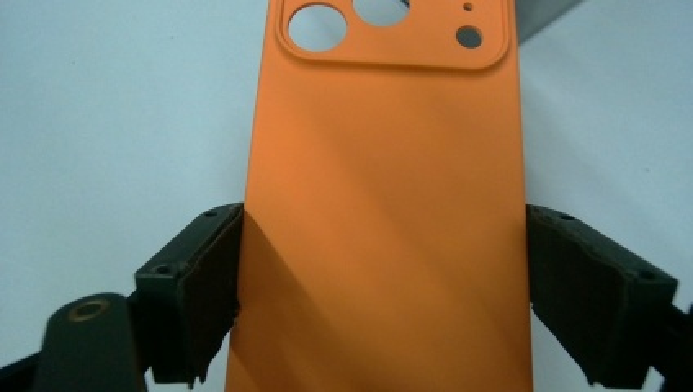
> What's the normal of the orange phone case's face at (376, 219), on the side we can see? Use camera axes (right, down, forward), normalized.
(-0.01, -0.17, -0.98)
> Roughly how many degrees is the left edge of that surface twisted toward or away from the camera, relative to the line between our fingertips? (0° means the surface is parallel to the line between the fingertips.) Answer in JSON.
{"direction": "away", "degrees": 1}
